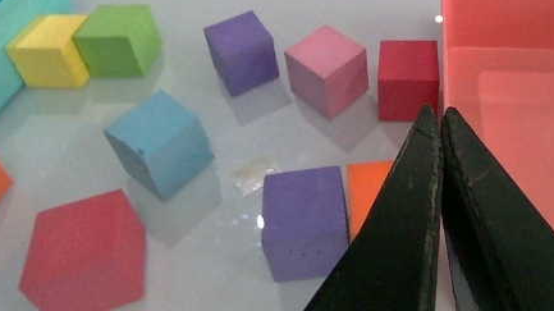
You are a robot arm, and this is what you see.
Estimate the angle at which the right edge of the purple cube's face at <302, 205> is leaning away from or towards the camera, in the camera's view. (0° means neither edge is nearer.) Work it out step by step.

Normal (right, down, forward): x=-0.20, y=-0.59, z=-0.78
Result: towards the camera by 11 degrees

